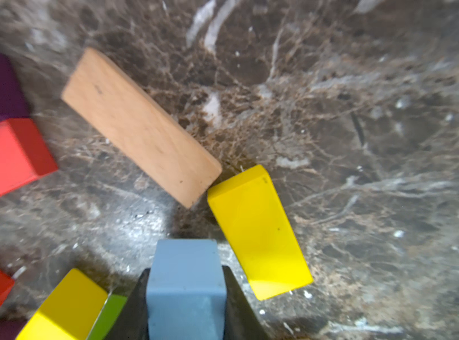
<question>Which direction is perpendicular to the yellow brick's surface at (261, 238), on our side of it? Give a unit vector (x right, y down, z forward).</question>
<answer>x=0.11, y=0.29, z=-0.95</answer>
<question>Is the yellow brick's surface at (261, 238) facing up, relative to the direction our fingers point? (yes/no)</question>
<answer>Yes.</answer>
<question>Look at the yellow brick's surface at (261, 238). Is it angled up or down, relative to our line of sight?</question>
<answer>Down.</answer>
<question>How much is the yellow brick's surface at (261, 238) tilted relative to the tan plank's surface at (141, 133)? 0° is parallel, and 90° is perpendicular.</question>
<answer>0°.</answer>
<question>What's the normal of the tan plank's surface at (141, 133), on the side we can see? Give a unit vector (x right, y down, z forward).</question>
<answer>x=0.11, y=0.28, z=-0.95</answer>
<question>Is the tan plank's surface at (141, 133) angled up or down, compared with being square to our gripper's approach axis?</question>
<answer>Up.</answer>
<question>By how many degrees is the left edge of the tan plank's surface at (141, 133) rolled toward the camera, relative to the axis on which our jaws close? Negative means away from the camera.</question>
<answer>-5</answer>
